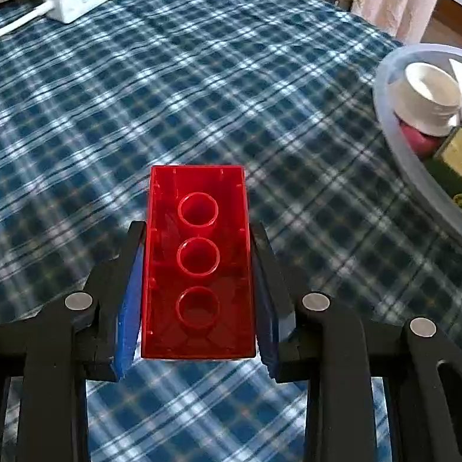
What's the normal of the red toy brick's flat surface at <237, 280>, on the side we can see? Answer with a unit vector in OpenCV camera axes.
x=0.04, y=-0.32, z=-0.95
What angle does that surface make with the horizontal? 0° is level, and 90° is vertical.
8 degrees
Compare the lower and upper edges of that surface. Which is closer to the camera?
lower
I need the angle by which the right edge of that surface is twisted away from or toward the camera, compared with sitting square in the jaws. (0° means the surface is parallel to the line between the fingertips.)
3 degrees toward
